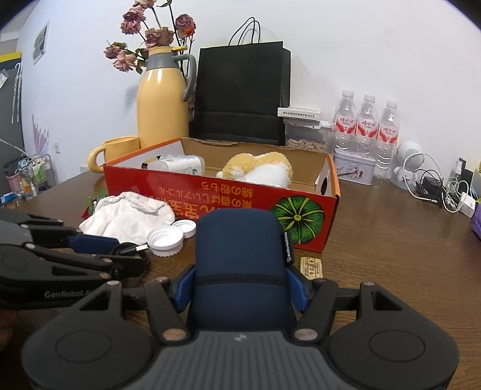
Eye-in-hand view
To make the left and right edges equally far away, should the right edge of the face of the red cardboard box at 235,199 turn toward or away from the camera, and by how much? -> turn it away from the camera by 22°
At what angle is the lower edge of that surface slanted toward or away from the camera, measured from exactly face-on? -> away from the camera by 27°
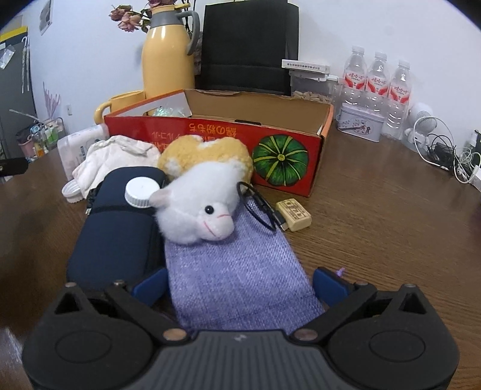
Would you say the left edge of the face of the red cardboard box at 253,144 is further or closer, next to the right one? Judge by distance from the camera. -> further
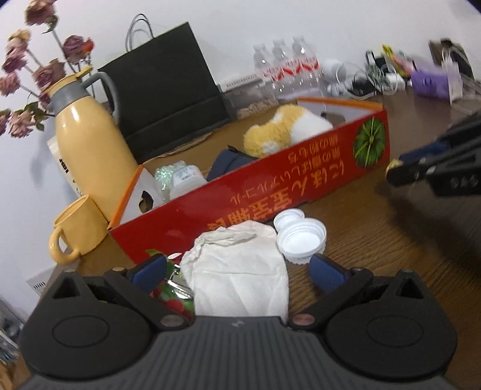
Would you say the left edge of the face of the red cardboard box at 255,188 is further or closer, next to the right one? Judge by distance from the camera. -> closer
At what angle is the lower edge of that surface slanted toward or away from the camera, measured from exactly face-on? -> away from the camera by 25°
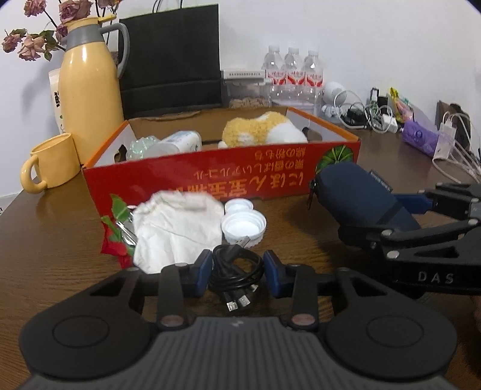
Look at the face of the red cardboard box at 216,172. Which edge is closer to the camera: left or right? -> the left edge
